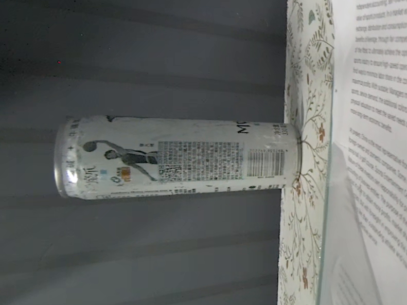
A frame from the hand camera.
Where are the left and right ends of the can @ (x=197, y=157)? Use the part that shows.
(x=54, y=159) and (x=300, y=156)

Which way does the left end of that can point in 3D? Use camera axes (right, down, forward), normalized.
(-1.00, 0.00, 0.00)

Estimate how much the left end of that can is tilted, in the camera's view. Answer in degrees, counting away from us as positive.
1

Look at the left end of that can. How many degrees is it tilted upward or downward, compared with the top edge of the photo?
down by 1°

